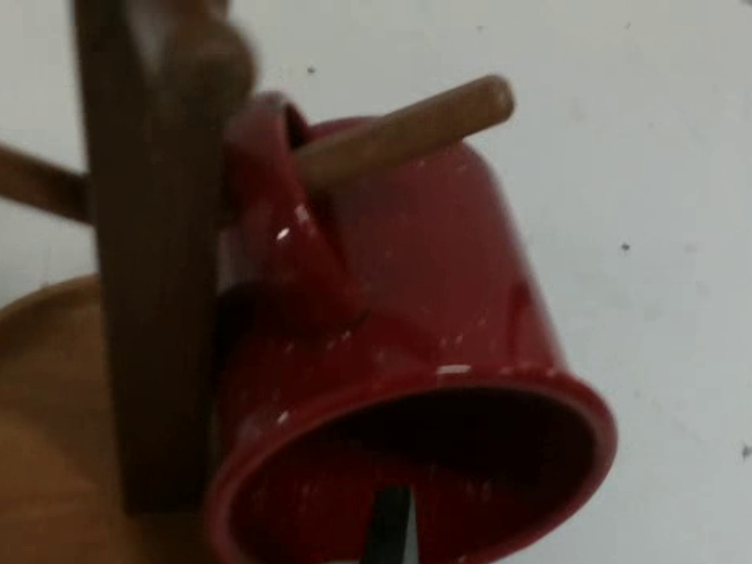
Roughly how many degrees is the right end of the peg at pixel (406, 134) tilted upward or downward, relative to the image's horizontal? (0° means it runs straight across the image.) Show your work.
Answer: Ends: right (513, 94); left (299, 174)
Result: 21° up
